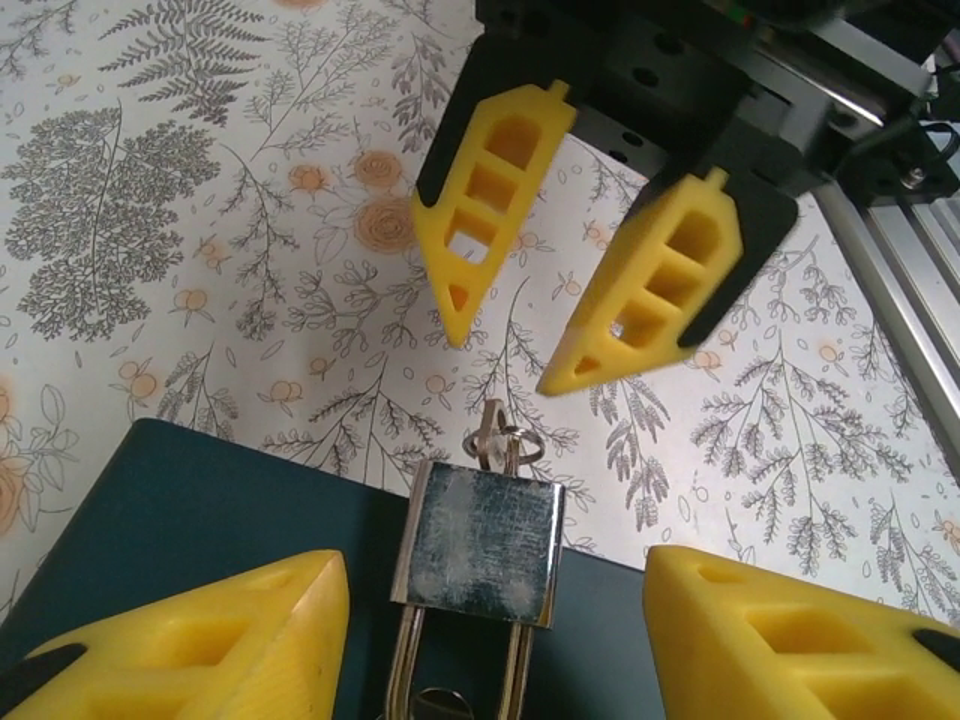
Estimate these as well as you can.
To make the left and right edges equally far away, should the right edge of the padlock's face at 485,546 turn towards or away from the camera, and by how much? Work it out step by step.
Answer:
Normal (right, down, forward): x=0.09, y=-0.43, z=-0.90
Result: turn it towards the camera by 6°
